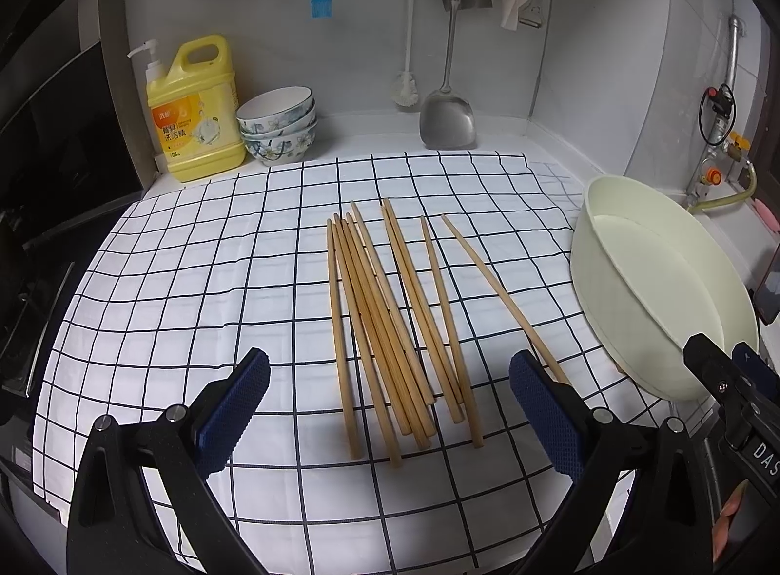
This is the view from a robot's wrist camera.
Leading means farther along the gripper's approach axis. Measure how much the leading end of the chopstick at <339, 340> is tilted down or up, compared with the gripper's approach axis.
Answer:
33° up.
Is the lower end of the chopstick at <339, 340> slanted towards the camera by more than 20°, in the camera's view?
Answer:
Yes.
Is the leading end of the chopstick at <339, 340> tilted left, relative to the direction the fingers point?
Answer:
Yes.
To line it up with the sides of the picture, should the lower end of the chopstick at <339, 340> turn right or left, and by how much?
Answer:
Turn it 7° left.
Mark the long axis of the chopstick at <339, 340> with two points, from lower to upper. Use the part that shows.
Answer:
<356, 459> and <328, 220>
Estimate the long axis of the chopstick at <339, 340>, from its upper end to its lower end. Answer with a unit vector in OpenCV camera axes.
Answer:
[0.19, 0.78, -0.60]
